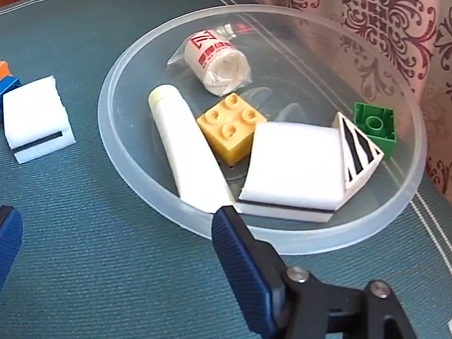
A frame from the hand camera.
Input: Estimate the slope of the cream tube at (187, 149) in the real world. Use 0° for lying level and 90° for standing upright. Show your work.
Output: Ends: lower (212, 213); upper (160, 85)
Axis, upper to lower (right, down, forward): (0.37, 0.77, -0.51)
Up: (0.06, -0.63, -0.77)
Result: 4°
